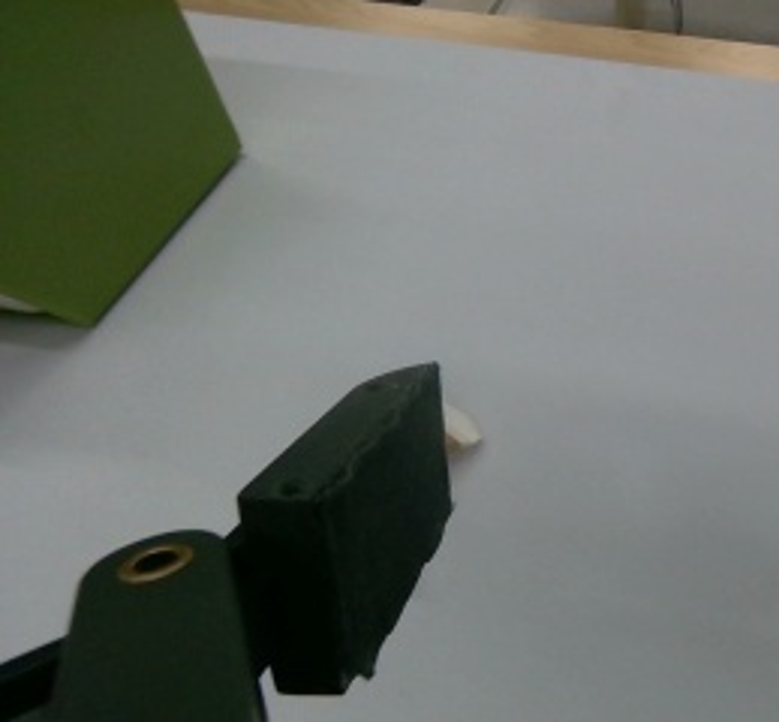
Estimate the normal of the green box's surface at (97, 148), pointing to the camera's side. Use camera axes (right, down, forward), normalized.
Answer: (0.92, 0.11, -0.37)
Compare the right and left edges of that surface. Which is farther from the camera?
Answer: The right edge
